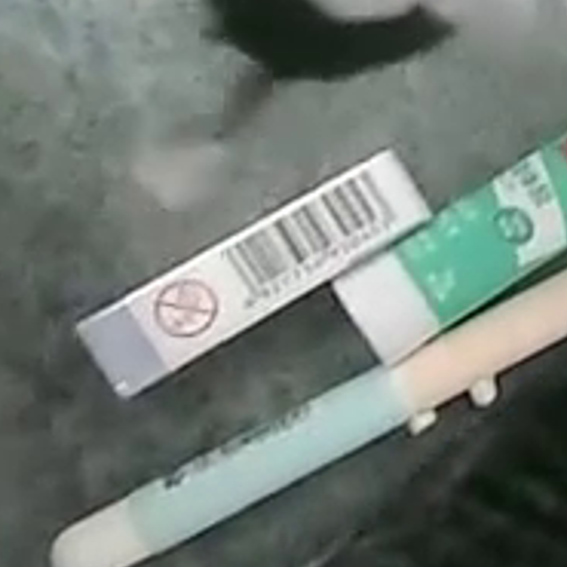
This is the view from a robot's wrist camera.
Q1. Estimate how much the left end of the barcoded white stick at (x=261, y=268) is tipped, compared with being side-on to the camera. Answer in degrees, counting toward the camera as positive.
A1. -4

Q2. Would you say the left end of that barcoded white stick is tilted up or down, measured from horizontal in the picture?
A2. down

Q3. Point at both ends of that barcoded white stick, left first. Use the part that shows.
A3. (x=96, y=365) and (x=412, y=180)

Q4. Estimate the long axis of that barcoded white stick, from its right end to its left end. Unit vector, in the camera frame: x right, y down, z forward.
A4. (-0.85, 0.53, 0.07)

